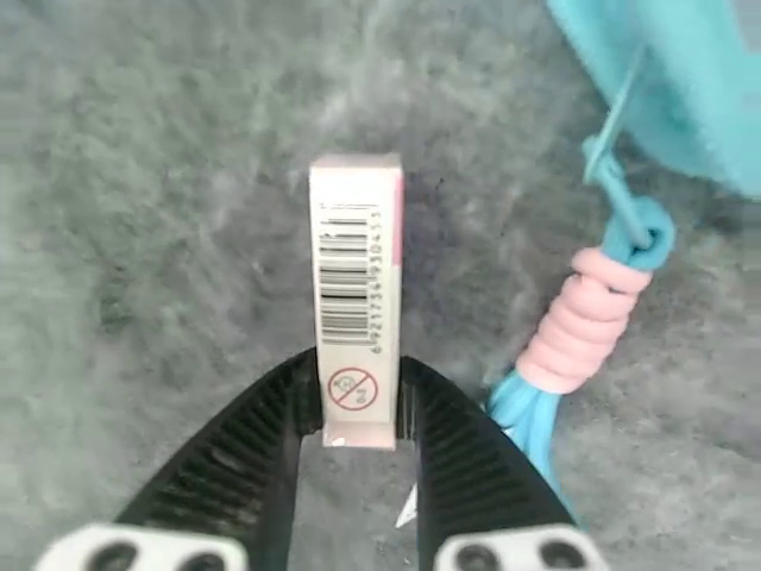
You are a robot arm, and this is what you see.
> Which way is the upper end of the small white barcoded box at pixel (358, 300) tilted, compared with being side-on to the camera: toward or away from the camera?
toward the camera
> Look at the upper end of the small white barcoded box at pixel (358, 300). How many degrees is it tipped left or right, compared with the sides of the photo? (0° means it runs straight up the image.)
1 degree right
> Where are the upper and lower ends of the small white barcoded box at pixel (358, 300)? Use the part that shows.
(360, 153) and (356, 450)
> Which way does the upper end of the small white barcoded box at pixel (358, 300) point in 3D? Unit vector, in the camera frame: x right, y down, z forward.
[0.03, -0.90, -0.44]
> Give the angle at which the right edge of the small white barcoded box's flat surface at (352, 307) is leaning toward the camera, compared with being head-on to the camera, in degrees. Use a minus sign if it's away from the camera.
5
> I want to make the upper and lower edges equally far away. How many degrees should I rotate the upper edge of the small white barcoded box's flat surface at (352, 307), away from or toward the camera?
turn it 28 degrees away from the camera
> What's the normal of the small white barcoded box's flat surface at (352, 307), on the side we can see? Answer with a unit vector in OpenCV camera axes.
[-0.02, 0.44, -0.90]
